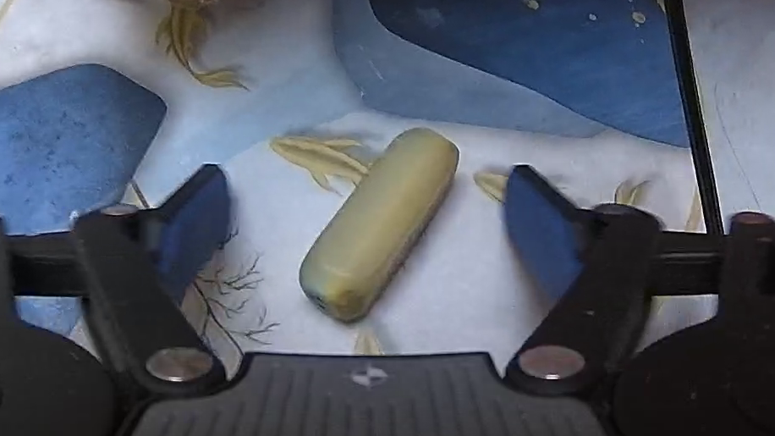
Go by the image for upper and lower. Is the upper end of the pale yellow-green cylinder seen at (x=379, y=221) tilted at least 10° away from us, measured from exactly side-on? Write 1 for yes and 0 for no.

1

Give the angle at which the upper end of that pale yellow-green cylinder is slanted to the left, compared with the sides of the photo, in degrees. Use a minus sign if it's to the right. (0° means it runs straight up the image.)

-32

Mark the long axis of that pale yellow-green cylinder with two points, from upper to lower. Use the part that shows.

(x=434, y=131) and (x=322, y=309)

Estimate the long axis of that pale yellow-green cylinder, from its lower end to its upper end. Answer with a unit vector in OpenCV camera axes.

(0.48, -0.79, 0.39)

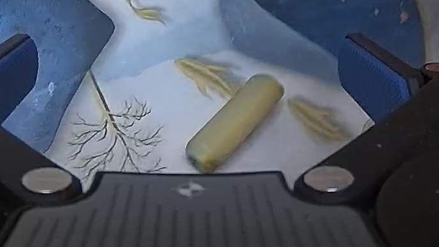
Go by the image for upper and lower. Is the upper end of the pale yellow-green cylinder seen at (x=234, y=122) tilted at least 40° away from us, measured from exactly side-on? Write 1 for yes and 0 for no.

0

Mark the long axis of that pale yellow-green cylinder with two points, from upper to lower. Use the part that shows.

(x=274, y=77) and (x=194, y=166)

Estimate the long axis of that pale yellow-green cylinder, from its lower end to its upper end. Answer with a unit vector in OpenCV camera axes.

(0.63, -0.70, 0.33)

